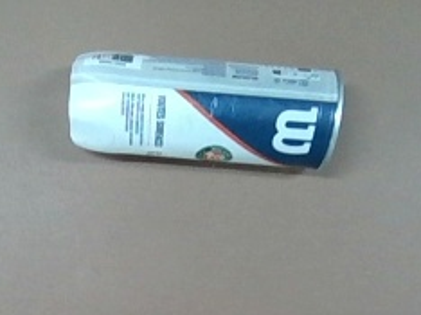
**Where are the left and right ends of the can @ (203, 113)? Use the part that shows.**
(69, 100) and (339, 126)

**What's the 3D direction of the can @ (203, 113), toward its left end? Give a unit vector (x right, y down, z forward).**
[-0.99, -0.11, -0.05]

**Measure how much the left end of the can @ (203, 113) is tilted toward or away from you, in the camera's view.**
2° toward me

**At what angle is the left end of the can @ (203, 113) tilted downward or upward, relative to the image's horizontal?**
6° upward

